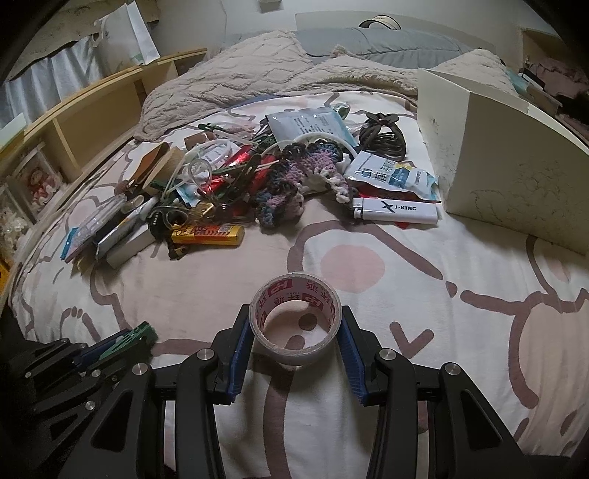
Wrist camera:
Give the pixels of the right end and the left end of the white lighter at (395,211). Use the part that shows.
(440,215) and (350,207)
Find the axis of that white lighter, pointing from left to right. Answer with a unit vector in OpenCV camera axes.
[0.95, 0.07, -0.31]
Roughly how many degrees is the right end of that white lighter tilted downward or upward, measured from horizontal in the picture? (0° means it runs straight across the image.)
downward by 5 degrees
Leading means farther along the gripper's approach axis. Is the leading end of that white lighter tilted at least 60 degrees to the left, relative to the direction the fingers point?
yes
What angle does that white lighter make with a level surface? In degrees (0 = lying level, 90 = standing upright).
2 degrees
